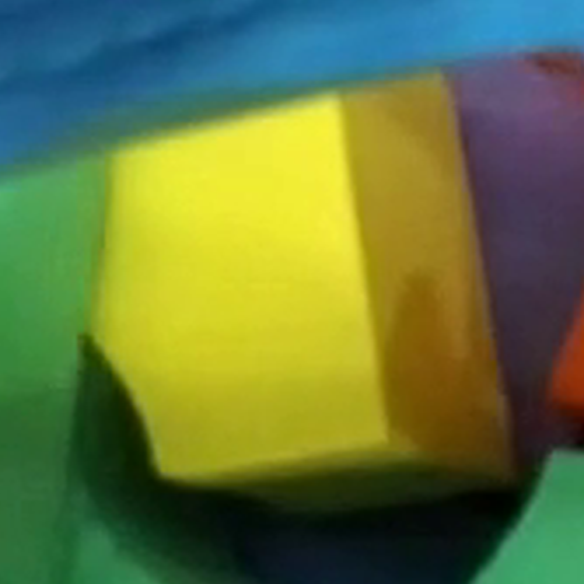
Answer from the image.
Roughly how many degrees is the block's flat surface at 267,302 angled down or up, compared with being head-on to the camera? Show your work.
Normal (right, down, forward): (-0.33, -0.05, -0.94)
Result: 3° up
